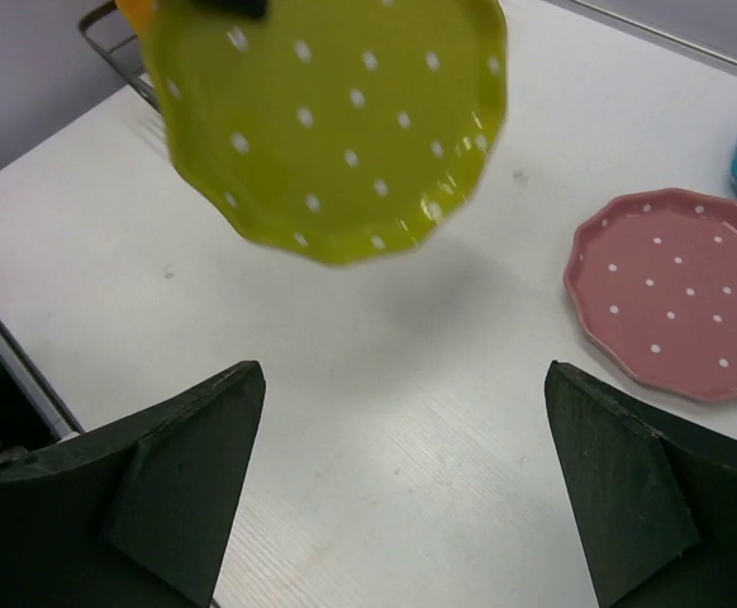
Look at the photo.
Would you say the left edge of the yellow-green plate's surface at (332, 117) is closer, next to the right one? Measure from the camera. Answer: yep
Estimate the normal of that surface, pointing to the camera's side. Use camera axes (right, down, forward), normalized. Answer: x=0.40, y=0.39, z=-0.83
